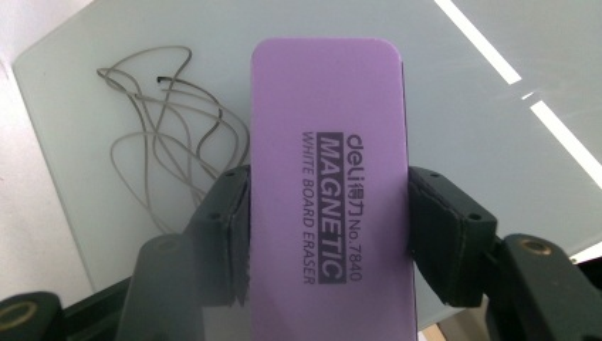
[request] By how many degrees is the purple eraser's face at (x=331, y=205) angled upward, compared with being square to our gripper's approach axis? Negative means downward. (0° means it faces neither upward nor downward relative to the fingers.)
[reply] 26
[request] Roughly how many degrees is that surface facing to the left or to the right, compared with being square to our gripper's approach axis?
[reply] 0 degrees
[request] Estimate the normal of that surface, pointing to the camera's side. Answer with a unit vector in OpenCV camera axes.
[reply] [0.01, -0.13, -0.99]
